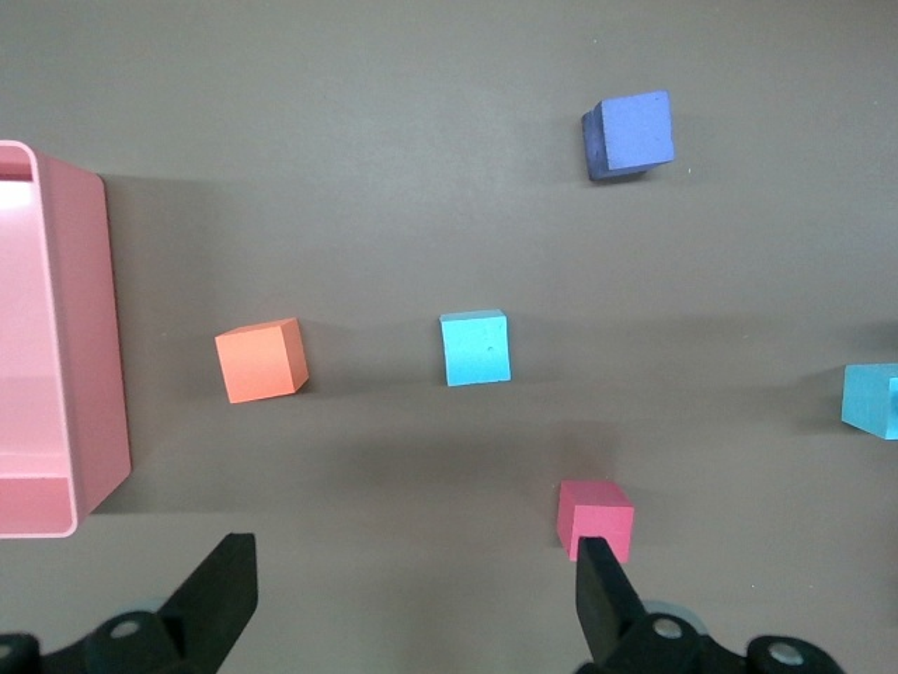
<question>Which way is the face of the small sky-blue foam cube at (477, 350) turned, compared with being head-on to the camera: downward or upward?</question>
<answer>Down.</answer>
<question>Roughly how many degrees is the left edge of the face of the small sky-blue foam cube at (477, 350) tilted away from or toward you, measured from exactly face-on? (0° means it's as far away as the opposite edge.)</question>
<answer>Toward by 6°.</answer>
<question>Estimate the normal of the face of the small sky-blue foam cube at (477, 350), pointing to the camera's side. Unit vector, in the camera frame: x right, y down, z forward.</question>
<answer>[0.06, 0.14, -0.99]</answer>
